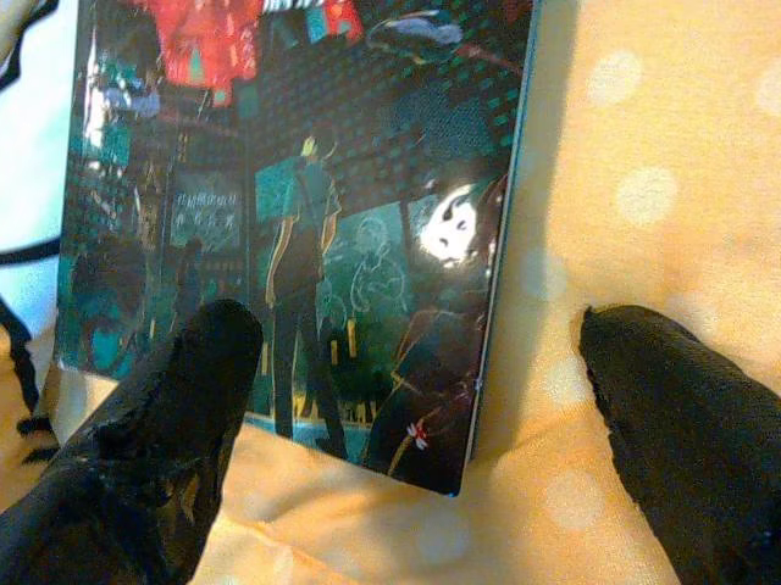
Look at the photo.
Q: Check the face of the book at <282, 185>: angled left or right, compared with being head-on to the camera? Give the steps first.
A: Normal (right, down, forward): [-0.49, 0.02, -0.87]
Result: Left.
